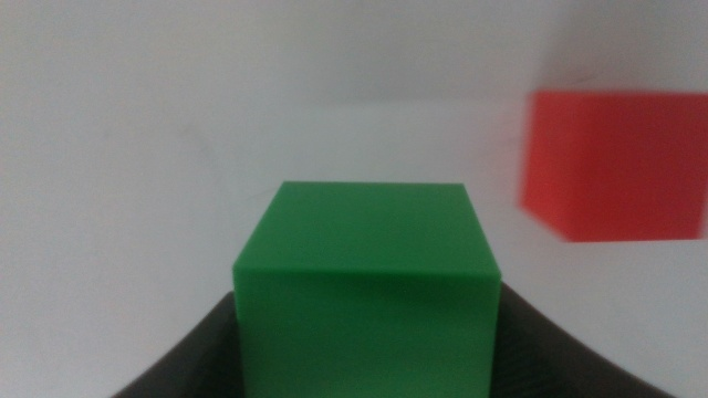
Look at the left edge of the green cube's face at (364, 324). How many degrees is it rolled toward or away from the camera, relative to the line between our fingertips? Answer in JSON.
{"direction": "none", "degrees": 0}

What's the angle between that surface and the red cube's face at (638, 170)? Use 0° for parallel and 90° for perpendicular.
1°

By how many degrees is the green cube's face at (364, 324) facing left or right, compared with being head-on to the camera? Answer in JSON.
{"direction": "right", "degrees": 1}

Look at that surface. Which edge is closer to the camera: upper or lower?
Upper

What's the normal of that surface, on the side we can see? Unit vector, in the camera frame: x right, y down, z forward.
x=0.00, y=0.22, z=-0.98

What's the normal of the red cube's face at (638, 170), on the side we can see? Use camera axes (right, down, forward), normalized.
x=-0.01, y=0.23, z=-0.97

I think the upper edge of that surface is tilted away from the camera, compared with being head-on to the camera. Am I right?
Nope

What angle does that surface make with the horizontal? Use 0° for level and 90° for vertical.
3°

